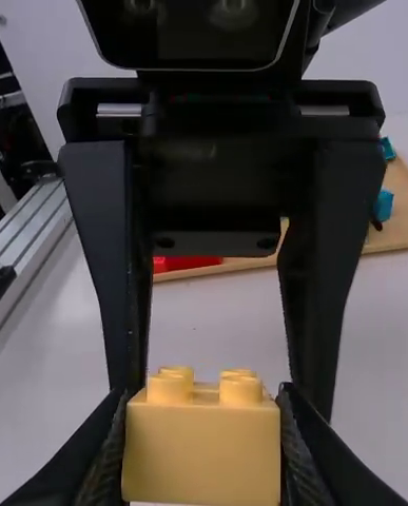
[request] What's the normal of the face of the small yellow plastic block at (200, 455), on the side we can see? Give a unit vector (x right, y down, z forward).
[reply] [-0.05, -0.13, -0.99]
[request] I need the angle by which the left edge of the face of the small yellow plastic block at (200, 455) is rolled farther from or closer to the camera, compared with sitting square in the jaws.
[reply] 2 degrees farther from the camera
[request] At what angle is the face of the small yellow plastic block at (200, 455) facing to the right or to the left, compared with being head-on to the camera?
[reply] 3 degrees to the left
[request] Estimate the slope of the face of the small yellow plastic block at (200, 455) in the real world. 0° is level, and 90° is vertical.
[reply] 48 degrees
